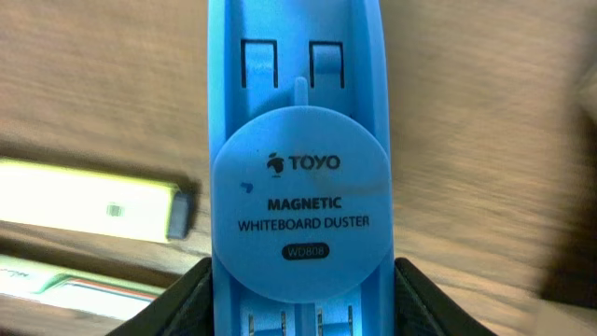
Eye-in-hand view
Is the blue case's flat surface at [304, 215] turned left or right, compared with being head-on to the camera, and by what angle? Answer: right by 6 degrees
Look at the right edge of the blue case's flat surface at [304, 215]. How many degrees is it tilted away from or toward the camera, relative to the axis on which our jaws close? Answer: away from the camera by 6 degrees
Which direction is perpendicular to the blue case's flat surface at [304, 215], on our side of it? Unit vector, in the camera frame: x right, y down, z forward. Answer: (0.09, -0.03, -1.00)
